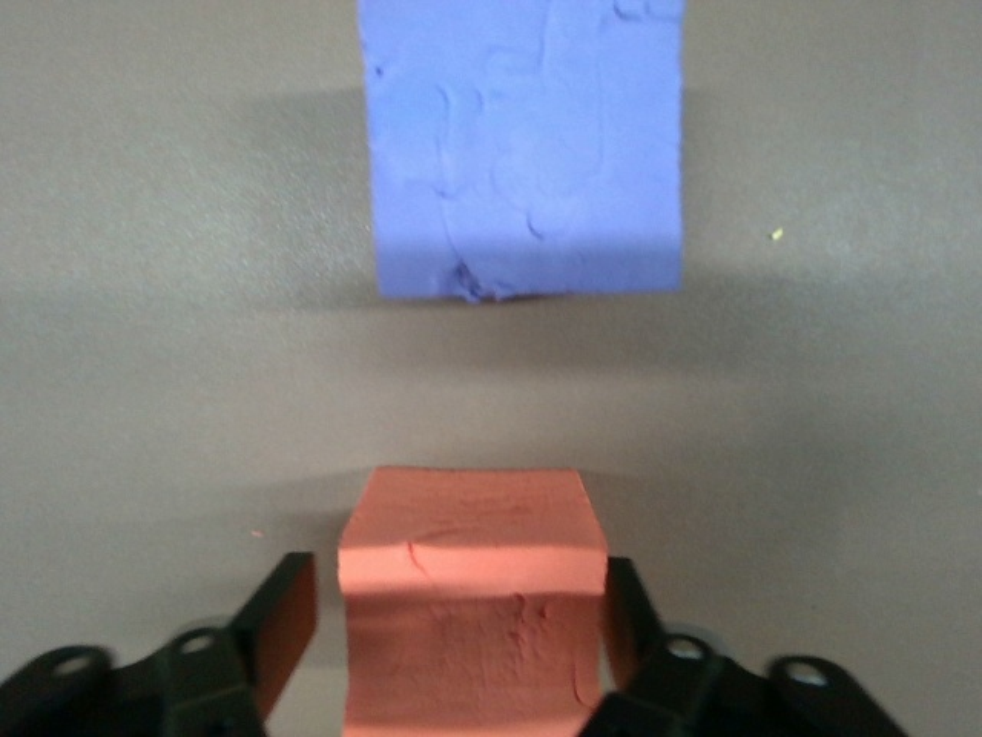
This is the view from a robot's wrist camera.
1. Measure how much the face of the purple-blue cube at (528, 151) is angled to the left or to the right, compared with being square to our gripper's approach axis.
1 degree to the right
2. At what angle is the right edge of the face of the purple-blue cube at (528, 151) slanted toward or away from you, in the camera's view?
4 degrees away from me
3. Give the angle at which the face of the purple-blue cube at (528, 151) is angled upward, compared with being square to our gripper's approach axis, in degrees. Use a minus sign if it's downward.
-4
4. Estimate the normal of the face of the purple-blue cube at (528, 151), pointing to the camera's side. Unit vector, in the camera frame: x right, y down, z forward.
(0.02, 0.15, -0.99)
